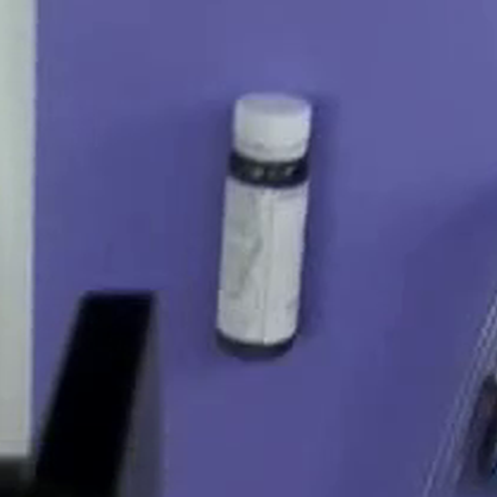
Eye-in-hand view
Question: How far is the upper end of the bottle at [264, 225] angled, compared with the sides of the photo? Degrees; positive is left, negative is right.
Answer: -2

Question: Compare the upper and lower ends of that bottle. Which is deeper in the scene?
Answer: lower

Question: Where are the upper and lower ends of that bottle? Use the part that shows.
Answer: [268, 93] and [260, 358]

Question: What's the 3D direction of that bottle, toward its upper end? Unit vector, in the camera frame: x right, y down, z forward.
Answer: x=0.02, y=-0.92, z=-0.39

